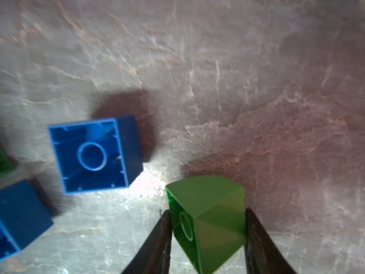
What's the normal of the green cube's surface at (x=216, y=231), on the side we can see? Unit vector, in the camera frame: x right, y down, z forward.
(0.48, 0.13, -0.87)
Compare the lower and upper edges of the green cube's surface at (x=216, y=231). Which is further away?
lower
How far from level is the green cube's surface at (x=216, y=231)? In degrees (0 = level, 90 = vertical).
37°
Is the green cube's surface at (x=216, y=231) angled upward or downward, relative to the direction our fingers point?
up
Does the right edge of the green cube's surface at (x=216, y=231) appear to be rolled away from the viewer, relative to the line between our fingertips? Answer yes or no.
yes
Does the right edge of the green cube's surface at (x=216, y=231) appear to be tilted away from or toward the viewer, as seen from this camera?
away
